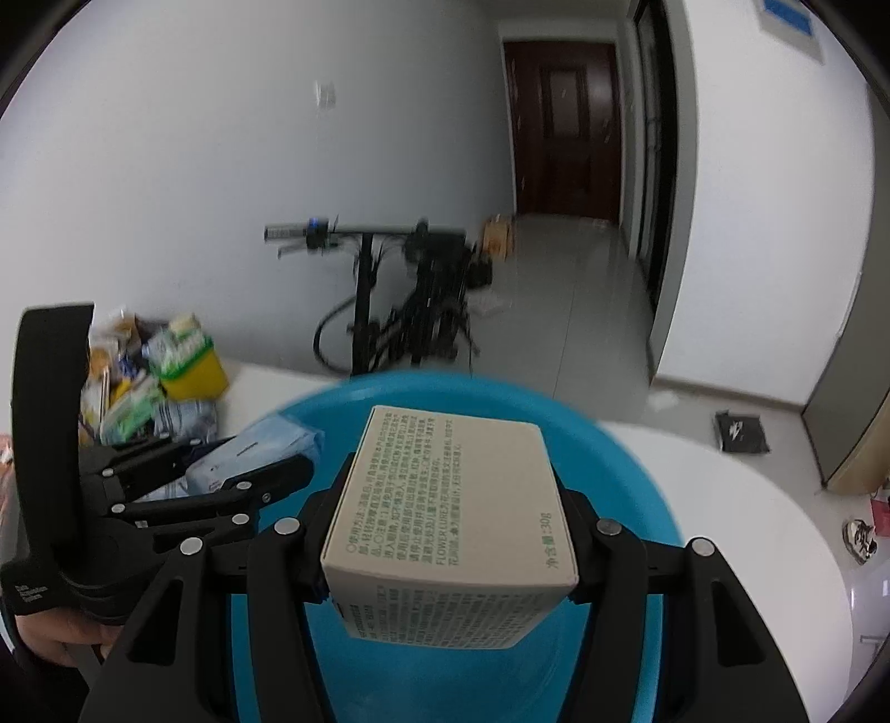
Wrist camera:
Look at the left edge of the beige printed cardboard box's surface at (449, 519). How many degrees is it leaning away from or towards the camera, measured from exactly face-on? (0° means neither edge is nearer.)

9 deg towards the camera

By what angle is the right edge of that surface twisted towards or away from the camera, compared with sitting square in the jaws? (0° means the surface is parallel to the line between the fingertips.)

6 deg away from the camera

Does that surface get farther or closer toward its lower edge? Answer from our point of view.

Closer

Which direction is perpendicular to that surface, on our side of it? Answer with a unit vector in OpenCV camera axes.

x=0.12, y=-0.86, z=-0.49

